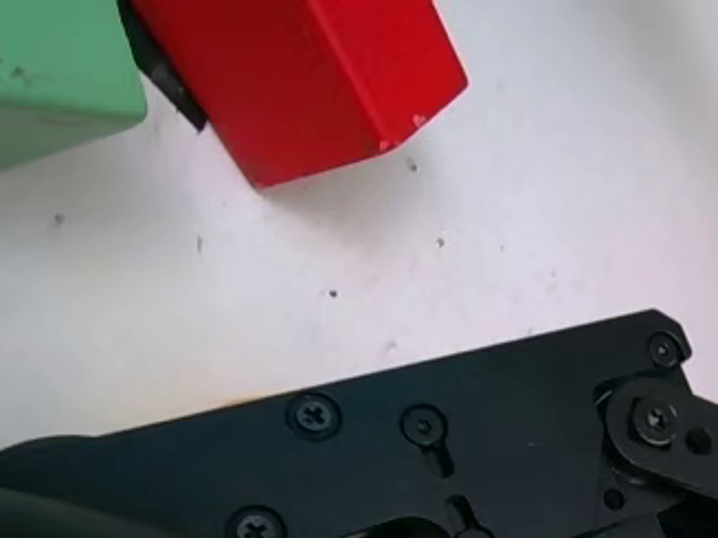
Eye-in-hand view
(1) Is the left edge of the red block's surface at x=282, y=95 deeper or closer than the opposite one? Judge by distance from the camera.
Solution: deeper
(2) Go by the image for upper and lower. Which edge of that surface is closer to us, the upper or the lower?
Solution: upper
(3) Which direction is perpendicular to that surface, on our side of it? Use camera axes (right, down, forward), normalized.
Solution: (-0.47, 0.57, -0.68)
